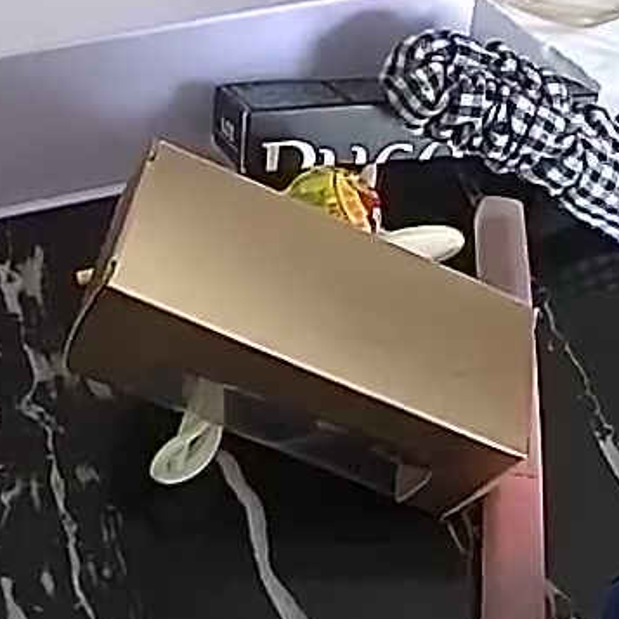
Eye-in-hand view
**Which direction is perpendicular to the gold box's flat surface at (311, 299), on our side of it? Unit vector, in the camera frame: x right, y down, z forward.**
x=0.42, y=-0.51, z=-0.75

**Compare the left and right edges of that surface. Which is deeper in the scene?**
right

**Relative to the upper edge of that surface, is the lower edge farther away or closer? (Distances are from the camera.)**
closer

